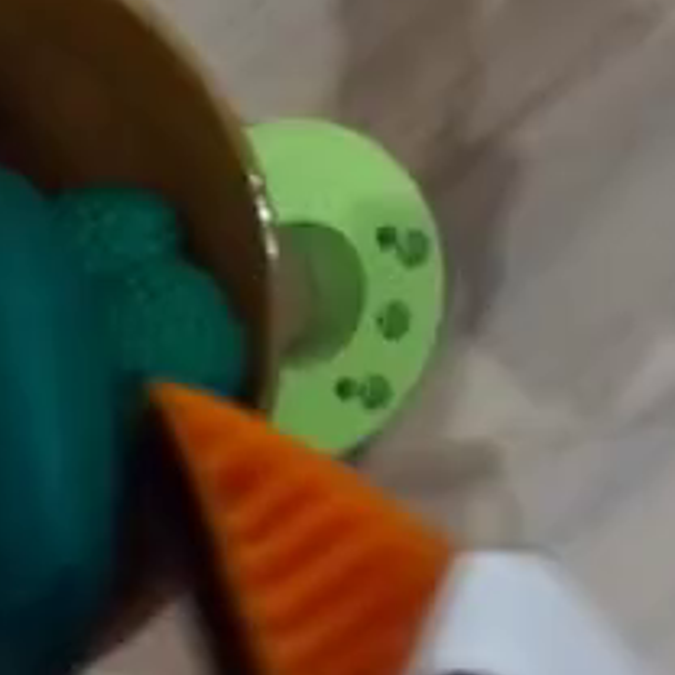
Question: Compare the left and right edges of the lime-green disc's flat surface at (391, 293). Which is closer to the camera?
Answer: left

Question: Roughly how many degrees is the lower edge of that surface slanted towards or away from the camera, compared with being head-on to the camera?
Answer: 0 degrees

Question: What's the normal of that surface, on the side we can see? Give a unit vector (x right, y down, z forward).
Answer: [0.61, 0.03, -0.79]

